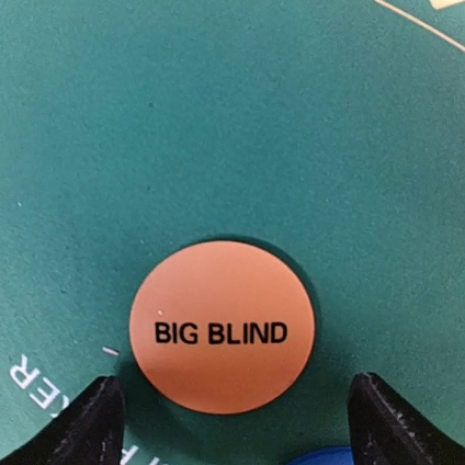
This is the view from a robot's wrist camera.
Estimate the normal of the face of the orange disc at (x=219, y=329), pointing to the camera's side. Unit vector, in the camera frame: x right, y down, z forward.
(0.02, 0.02, -1.00)
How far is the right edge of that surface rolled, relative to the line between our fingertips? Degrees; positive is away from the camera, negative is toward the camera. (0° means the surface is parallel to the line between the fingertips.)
2
